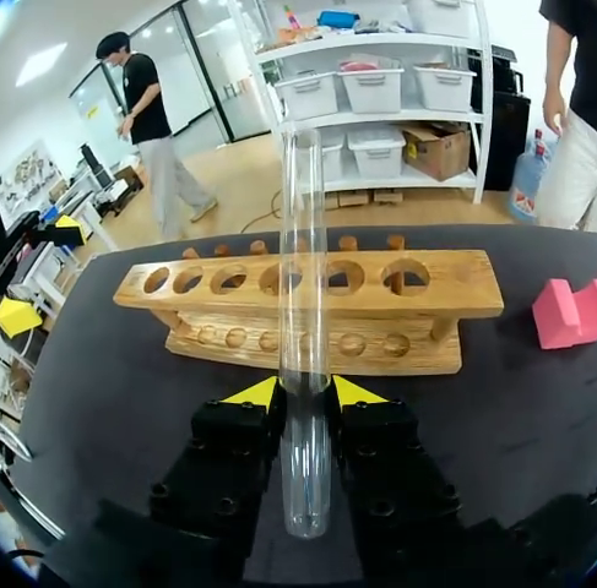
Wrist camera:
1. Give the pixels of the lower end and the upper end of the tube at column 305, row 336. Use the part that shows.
column 309, row 538 and column 304, row 130
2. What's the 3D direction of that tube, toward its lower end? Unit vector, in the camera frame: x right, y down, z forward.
x=0.00, y=0.98, z=-0.19
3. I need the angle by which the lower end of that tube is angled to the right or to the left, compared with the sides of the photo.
to the right by 1°
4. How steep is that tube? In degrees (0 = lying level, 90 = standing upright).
24°
